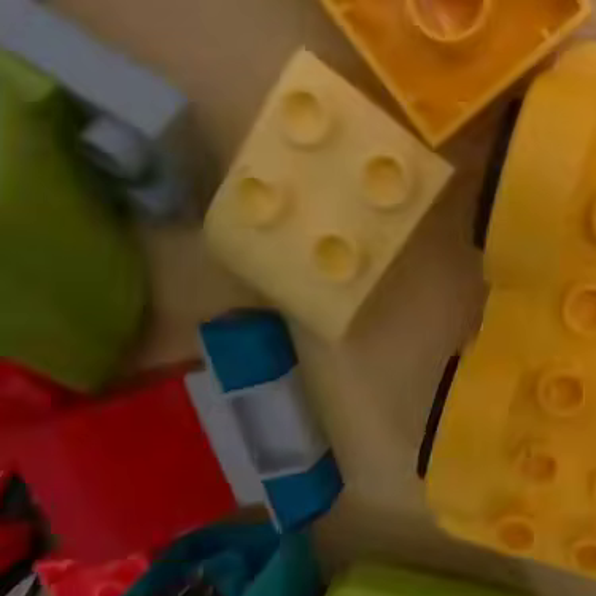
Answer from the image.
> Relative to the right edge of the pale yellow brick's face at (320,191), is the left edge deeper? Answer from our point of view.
Yes
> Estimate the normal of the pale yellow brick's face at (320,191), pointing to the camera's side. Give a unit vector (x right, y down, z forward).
[-0.42, 0.25, -0.87]
